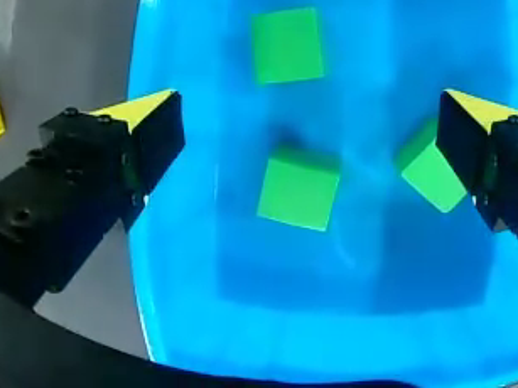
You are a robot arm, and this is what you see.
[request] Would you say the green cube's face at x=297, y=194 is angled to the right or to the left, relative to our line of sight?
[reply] left
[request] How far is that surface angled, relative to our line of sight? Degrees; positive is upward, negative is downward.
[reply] -20
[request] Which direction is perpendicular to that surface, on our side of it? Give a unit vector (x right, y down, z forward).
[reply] x=-0.26, y=0.33, z=-0.91
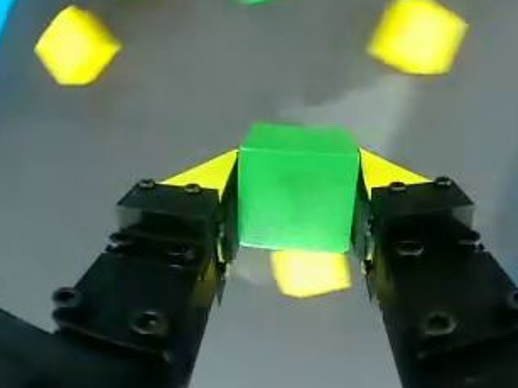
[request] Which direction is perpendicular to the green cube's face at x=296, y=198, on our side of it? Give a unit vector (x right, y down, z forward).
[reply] x=-0.15, y=0.35, z=-0.93
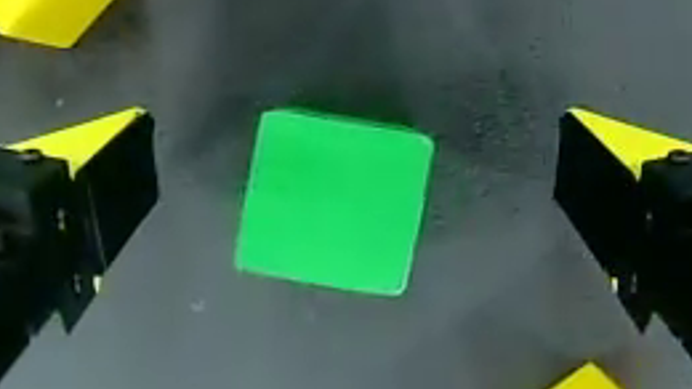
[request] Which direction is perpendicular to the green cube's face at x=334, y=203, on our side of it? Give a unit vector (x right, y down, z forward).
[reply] x=-0.03, y=0.18, z=-0.98
